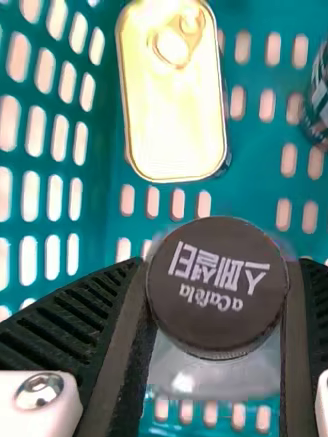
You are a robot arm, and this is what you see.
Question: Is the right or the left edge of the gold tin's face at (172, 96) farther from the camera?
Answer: the left edge

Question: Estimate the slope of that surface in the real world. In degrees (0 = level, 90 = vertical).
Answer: 2°

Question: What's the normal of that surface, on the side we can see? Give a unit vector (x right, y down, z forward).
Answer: x=-0.22, y=0.02, z=-0.97

